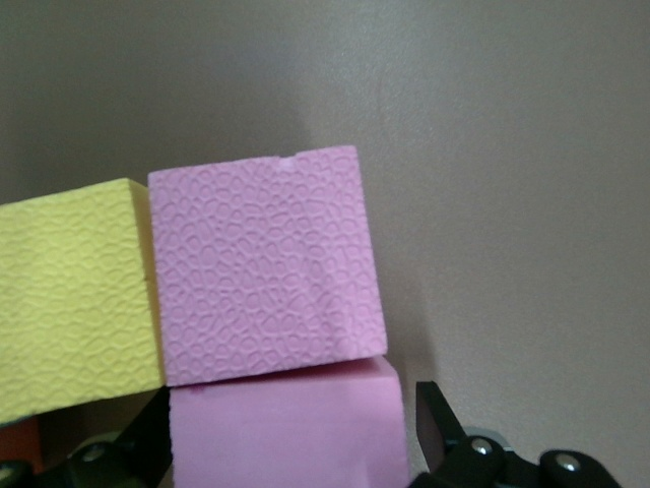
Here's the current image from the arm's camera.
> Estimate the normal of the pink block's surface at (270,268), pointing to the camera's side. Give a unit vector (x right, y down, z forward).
x=-0.02, y=-0.13, z=-0.99
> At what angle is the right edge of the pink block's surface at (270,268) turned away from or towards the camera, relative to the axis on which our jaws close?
towards the camera by 1 degree
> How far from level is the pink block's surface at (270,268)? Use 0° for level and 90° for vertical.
1 degree
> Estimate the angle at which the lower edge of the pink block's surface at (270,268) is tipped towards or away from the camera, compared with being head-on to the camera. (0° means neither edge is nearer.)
towards the camera by 4 degrees
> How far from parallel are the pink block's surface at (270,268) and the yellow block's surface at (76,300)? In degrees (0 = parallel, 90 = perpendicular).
2 degrees
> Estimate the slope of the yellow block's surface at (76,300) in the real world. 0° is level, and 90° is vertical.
2 degrees
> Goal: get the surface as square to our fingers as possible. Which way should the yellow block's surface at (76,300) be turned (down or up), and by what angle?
turn it down by 14 degrees
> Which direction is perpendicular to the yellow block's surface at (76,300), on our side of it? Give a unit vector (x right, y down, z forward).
x=0.02, y=-0.13, z=-0.99
